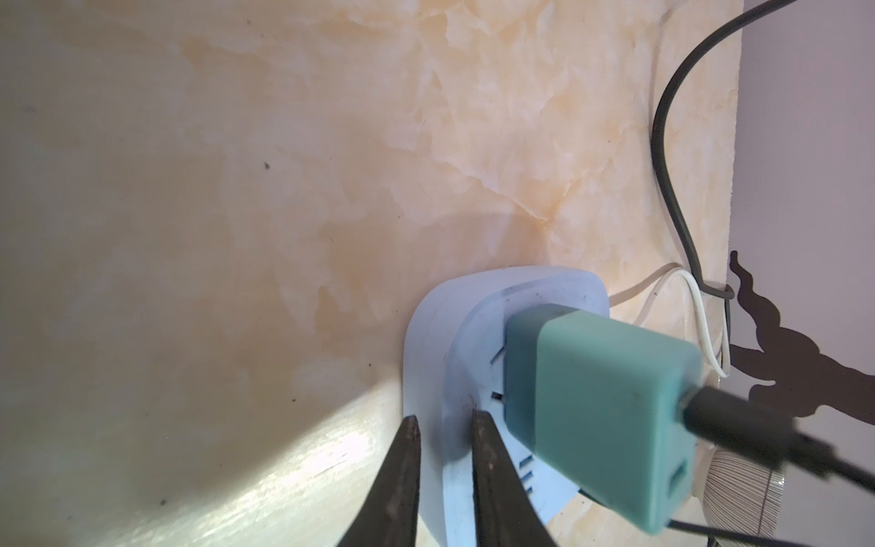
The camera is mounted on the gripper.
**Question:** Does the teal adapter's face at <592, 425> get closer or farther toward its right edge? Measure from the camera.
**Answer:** Closer.

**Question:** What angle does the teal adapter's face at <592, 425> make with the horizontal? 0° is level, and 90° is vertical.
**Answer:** 86 degrees.

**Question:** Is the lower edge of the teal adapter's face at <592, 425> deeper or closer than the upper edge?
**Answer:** Deeper.

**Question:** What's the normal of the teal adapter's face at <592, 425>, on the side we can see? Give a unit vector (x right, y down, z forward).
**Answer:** x=-0.79, y=0.09, z=-0.61

